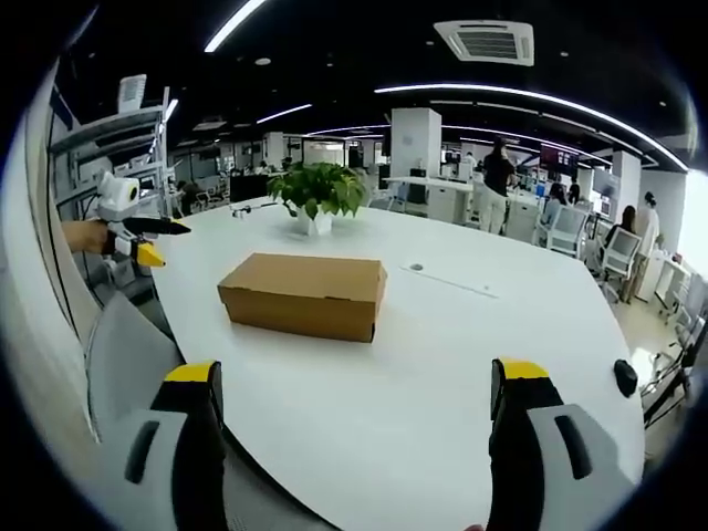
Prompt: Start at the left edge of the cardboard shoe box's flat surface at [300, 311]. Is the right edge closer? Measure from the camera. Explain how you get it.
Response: Normal (right, down, forward): [-0.13, 0.47, -0.87]
Result: yes

